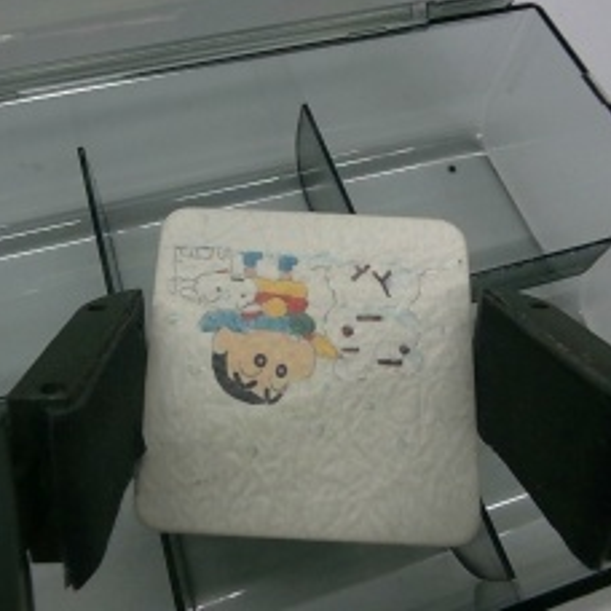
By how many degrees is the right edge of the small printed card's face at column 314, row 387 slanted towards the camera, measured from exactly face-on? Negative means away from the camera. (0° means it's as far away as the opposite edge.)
-5
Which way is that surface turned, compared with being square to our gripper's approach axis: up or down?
Up
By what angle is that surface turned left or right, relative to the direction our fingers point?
0 degrees
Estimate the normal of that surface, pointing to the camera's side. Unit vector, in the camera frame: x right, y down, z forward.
(0.07, -0.20, -0.98)
